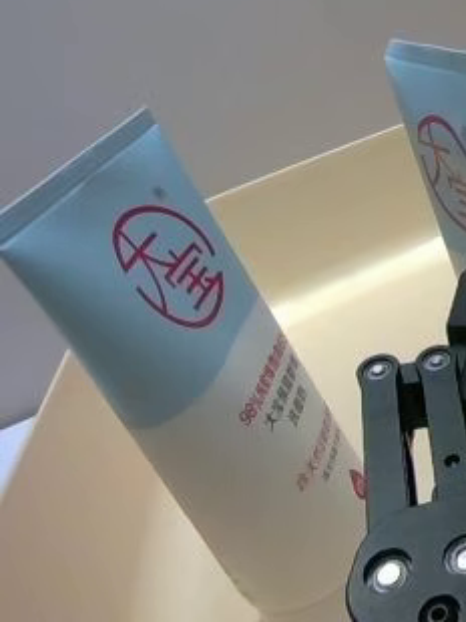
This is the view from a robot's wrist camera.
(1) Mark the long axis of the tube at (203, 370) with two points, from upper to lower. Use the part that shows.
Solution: (65, 140) and (340, 594)
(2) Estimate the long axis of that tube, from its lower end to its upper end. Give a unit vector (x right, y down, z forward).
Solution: [-0.47, -0.85, -0.25]
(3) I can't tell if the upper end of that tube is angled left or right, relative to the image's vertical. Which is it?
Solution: left
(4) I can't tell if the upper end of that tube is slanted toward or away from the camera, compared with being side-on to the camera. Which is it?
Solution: toward the camera
